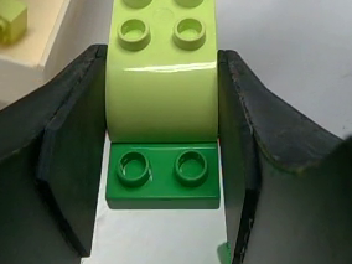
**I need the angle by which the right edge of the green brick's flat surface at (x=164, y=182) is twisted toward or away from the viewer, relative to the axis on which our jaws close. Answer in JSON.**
{"direction": "toward", "degrees": 2}

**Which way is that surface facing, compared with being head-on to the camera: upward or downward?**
Up.

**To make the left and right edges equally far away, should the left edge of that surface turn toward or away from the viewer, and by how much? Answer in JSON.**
{"turn": "toward", "degrees": 4}

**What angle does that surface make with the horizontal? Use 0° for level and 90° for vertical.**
17 degrees.

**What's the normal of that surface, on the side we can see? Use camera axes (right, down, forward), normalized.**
[-0.05, -0.31, -0.95]

